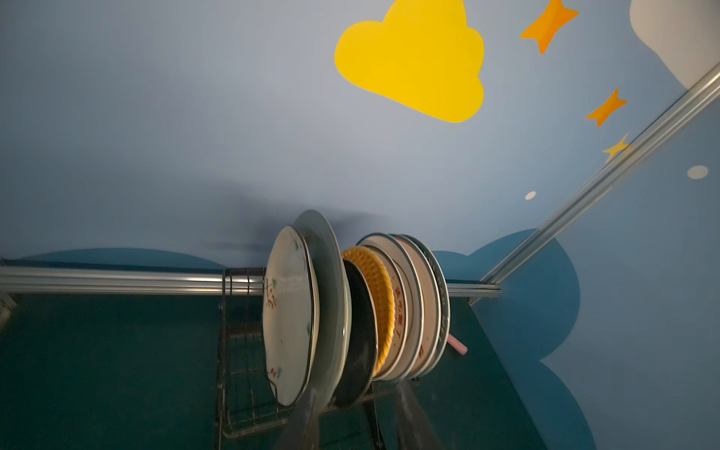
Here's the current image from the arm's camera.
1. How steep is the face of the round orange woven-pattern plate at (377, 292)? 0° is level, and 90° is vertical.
73 degrees
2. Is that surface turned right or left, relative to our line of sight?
Left
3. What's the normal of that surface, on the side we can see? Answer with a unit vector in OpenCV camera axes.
[-0.72, -0.26, -0.64]
